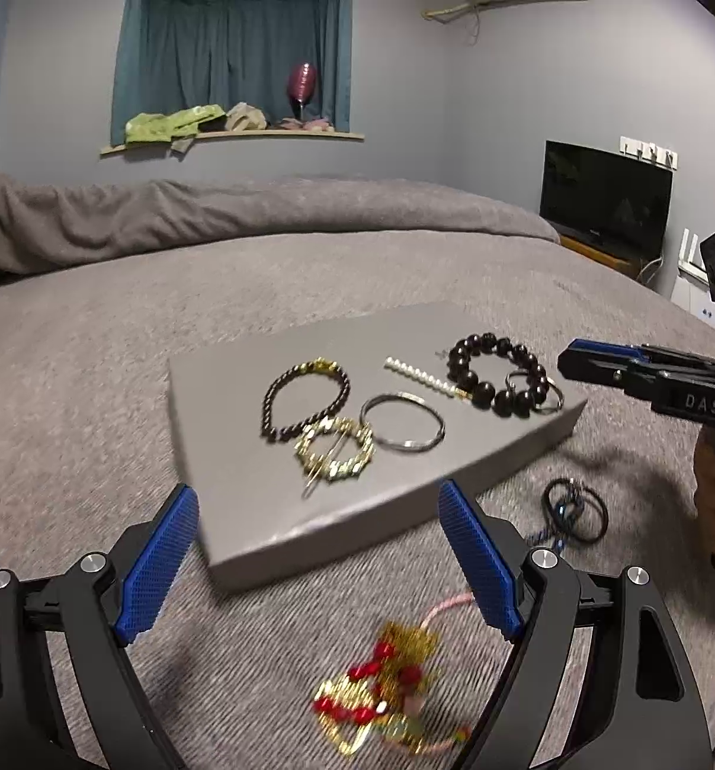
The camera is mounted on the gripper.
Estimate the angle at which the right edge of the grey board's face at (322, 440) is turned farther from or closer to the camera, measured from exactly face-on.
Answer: Farther by 1°
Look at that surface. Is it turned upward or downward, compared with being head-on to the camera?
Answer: Up
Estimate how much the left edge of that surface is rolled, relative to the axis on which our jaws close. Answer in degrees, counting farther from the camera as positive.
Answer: 0
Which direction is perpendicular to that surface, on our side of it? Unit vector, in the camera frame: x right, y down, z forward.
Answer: [0.07, -0.80, -0.59]
